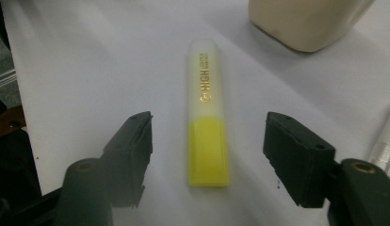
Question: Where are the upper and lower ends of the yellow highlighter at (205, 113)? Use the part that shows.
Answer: (203, 40) and (208, 186)

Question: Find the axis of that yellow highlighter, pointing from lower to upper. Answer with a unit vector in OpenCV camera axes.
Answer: (0.00, -0.86, 0.52)

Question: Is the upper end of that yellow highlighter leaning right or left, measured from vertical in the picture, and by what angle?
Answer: Left by 2°

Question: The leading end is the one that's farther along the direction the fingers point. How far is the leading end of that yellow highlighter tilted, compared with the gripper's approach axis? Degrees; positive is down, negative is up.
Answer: -41

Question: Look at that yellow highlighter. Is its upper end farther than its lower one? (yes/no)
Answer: Yes

